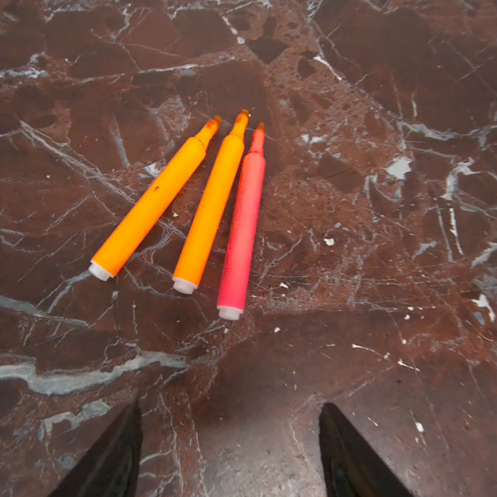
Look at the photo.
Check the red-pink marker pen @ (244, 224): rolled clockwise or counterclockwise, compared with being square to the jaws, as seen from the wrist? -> Clockwise.
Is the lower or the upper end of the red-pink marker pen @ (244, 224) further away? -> The upper end.
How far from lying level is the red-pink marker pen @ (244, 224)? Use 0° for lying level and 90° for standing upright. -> 0°.
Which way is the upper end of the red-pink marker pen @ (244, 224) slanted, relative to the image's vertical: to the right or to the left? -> To the right.
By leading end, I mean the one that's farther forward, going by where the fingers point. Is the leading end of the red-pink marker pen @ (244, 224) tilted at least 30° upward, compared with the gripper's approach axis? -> Yes.
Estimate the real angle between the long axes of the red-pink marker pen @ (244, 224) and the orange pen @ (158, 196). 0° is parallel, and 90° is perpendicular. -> 24°.
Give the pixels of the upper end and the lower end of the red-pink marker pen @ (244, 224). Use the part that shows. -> (260, 123) and (229, 319)
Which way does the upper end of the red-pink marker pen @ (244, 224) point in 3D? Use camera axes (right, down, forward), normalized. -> [0.15, -0.94, 0.29]
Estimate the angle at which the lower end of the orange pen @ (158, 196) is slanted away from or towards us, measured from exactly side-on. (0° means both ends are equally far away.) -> Towards us by 16°.
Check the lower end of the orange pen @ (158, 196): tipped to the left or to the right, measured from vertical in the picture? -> To the left.
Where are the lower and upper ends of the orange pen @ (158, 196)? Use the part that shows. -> (96, 277) and (219, 117)
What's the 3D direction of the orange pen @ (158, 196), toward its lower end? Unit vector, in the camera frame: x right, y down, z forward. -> [-0.54, 0.79, -0.30]
